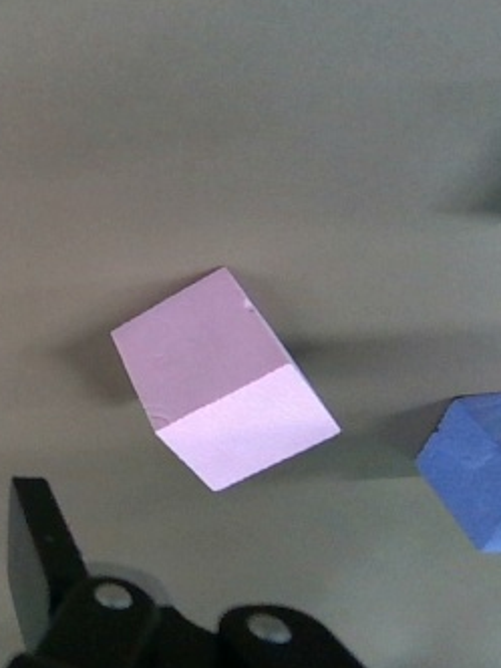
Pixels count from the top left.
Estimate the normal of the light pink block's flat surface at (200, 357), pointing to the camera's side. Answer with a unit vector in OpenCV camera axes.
(-0.34, -0.52, -0.79)

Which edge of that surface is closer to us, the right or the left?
Right.

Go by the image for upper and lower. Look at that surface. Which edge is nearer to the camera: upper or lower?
Lower.

